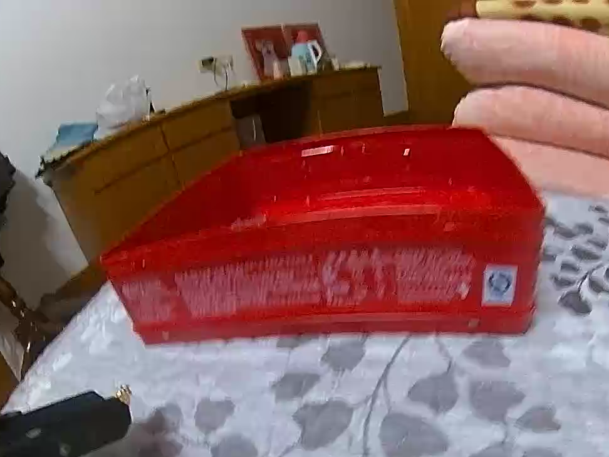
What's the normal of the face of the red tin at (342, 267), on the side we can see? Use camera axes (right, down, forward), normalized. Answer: (-0.25, 0.41, -0.88)
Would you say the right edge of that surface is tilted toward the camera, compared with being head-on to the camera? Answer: Yes.
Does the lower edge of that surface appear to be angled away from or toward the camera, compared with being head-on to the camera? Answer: Away.
